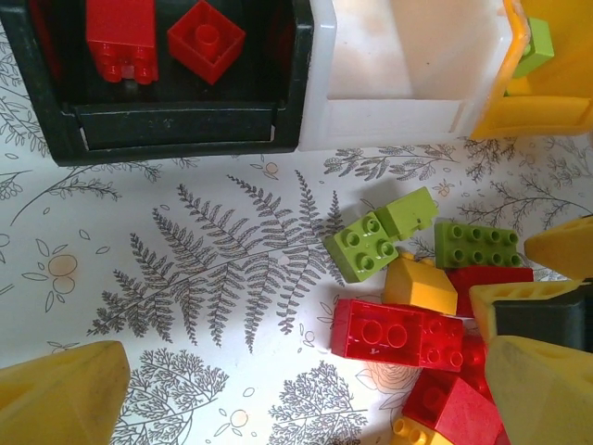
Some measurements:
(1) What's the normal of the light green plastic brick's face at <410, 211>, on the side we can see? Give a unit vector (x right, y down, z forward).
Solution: (0.27, -0.20, -0.94)
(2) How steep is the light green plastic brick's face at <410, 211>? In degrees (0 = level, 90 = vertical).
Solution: 1 deg
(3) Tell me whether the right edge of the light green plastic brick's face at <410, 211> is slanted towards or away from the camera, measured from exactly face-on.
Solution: Away
